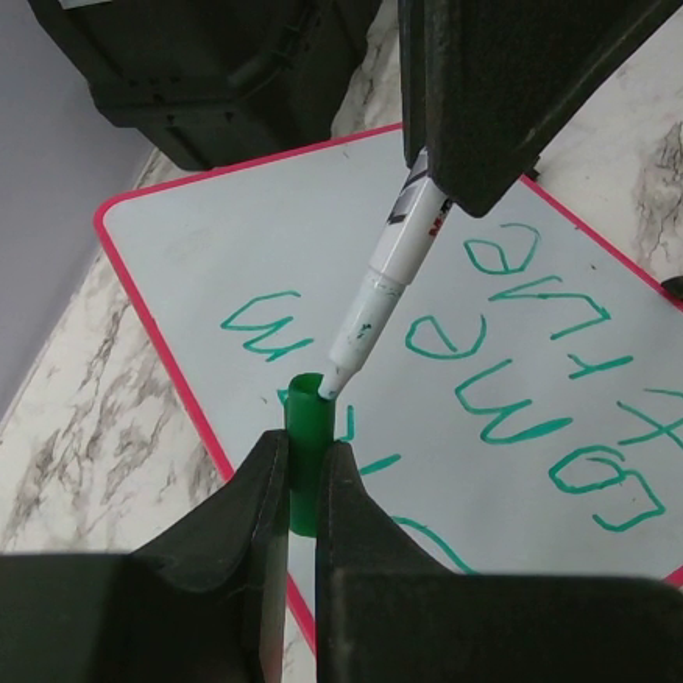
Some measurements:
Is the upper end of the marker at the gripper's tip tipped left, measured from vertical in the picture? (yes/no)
No.
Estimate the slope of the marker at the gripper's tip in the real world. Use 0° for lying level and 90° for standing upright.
28 degrees.
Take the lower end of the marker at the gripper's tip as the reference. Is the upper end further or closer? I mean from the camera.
Closer.
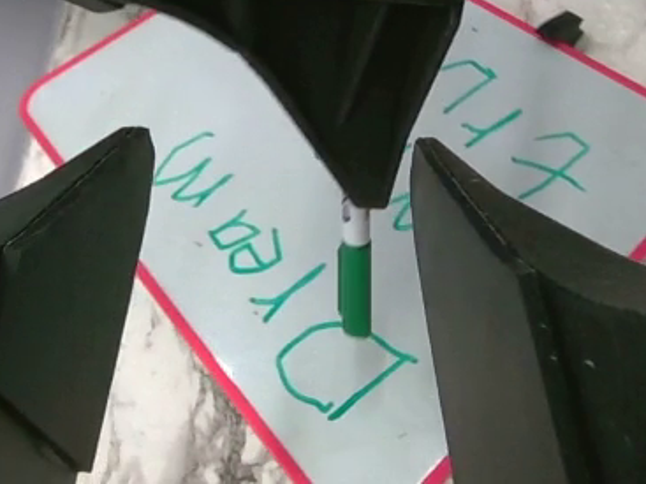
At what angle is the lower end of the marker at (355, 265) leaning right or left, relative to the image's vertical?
0 degrees.
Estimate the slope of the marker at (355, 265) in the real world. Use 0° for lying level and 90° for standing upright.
40 degrees.
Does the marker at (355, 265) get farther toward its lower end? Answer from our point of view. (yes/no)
Yes.
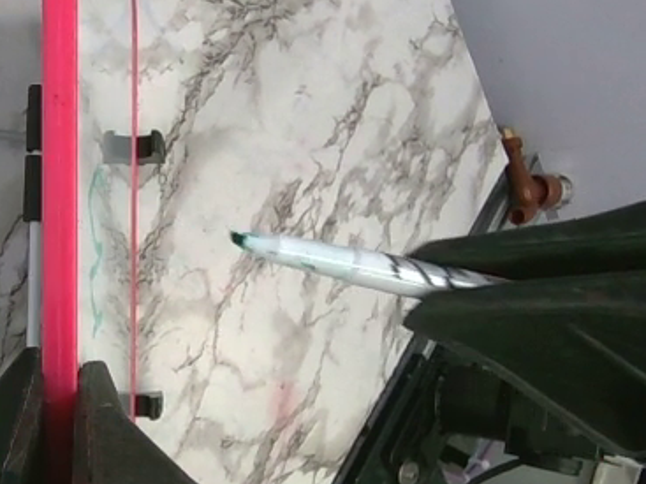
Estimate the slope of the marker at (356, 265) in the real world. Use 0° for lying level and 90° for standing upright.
38 degrees.
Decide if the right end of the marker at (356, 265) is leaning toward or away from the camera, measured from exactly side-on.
Away from the camera.
